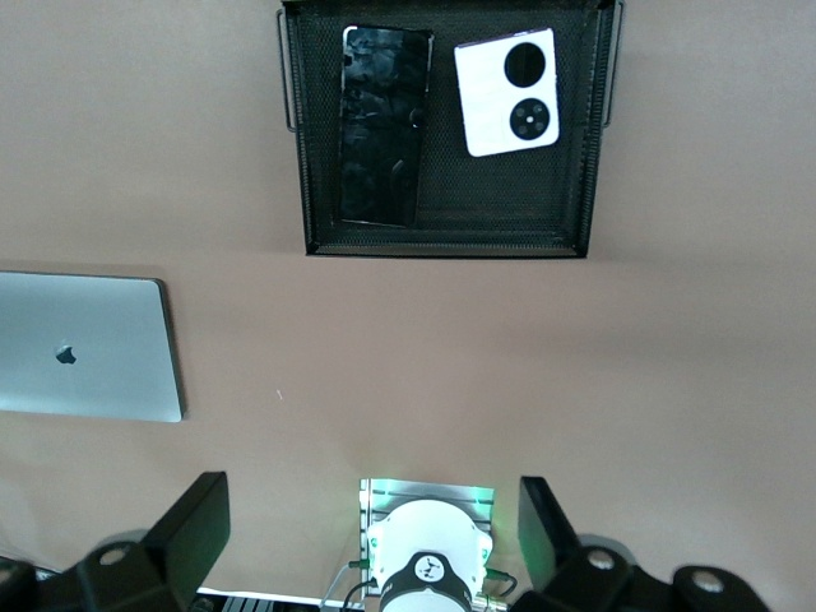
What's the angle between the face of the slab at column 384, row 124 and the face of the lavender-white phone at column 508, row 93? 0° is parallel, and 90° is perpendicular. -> 3°
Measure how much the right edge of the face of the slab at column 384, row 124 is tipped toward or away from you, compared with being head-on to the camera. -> toward by 7°
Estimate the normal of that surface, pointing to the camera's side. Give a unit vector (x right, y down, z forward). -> [-0.08, 0.38, -0.92]
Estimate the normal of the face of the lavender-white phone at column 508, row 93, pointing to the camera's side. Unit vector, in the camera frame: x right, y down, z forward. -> [-0.13, 0.37, -0.92]
